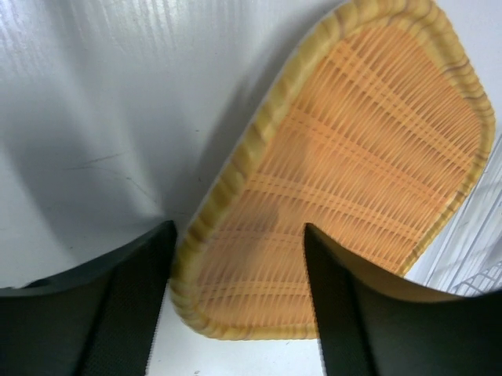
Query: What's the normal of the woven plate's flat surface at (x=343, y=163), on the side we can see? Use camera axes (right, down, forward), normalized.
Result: (0.43, 0.45, -0.78)
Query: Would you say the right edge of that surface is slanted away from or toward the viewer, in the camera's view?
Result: away from the viewer
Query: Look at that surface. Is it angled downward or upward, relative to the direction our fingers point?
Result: upward
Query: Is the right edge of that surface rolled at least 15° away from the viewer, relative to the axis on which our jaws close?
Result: yes
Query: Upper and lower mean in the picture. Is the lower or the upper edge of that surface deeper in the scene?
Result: the lower edge
